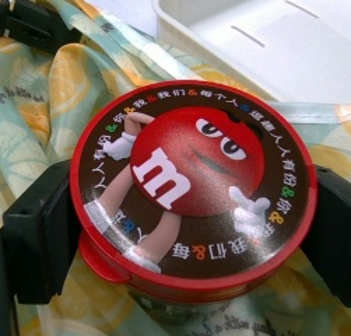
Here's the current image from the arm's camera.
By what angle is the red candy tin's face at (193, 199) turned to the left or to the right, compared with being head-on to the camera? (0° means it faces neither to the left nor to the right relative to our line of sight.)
5° to the right
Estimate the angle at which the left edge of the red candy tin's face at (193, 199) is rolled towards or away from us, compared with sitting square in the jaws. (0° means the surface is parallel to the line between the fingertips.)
2° away from us
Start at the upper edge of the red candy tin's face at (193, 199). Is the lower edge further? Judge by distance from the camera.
no
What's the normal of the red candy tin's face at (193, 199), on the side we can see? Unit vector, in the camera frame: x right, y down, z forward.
x=0.03, y=-0.47, z=-0.88
